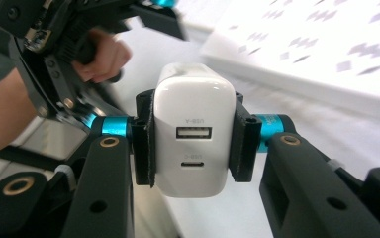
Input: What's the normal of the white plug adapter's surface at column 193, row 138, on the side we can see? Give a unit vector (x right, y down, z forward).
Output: (0.04, 0.29, -0.96)
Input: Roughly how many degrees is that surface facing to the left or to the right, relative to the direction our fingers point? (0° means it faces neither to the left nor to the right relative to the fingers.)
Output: 3 degrees to the left.
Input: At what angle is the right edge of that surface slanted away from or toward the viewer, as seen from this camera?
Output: 3 degrees away from the viewer.
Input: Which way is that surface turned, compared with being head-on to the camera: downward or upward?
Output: Downward.
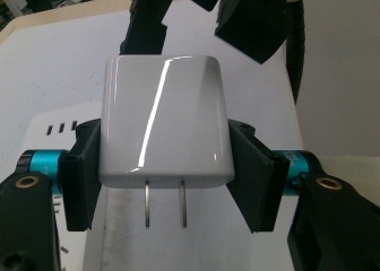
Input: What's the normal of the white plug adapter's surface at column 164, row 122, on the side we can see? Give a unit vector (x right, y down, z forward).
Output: (0.12, -0.43, -0.90)
